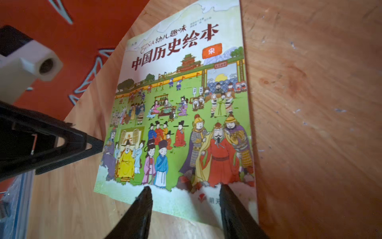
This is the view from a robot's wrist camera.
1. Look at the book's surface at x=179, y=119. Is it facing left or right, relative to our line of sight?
Left.
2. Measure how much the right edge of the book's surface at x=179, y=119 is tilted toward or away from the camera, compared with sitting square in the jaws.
Toward the camera by 30 deg.
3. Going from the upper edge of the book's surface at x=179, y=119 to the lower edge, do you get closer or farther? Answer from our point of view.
Closer.
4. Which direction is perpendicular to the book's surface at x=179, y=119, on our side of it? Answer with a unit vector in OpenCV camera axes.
x=-0.46, y=-0.28, z=-0.84
